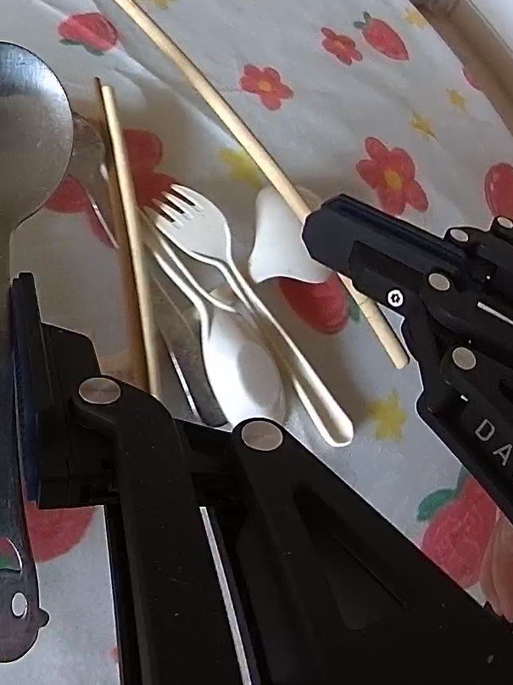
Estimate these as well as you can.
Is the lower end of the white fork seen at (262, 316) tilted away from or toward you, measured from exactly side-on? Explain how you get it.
Ends: lower (347, 445); upper (169, 189)
Axis, upper to lower (right, down, forward): (0.57, 0.78, 0.27)
Result: away
